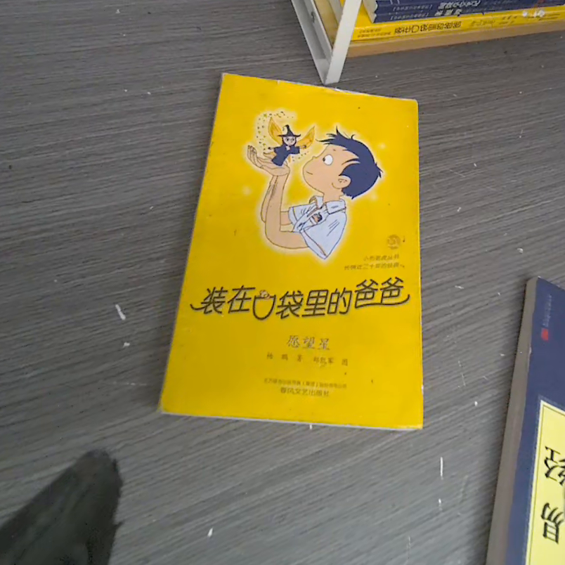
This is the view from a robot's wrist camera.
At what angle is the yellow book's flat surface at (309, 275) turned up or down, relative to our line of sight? 18 degrees up
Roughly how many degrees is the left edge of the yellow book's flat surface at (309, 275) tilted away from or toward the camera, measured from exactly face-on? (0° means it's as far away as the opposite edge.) 8 degrees toward the camera
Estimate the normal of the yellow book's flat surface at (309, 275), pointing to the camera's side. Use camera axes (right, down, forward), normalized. (0.07, -0.29, -0.95)
